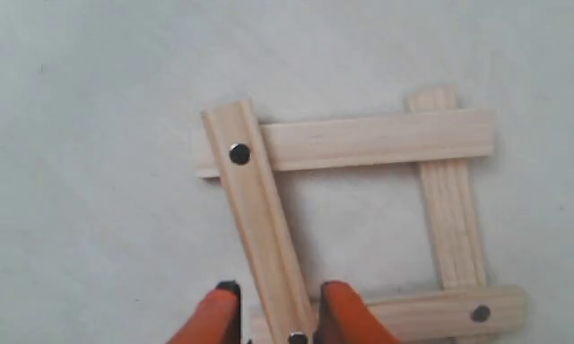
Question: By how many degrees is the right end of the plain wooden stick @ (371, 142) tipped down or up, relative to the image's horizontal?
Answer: 5° up.

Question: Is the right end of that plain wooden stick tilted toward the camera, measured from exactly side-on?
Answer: No.

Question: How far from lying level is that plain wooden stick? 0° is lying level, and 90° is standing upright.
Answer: 2°.

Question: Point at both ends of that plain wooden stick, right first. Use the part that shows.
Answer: (494, 131) and (262, 151)

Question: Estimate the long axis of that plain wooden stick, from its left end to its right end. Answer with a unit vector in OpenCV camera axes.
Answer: (0.99, -0.09, 0.10)

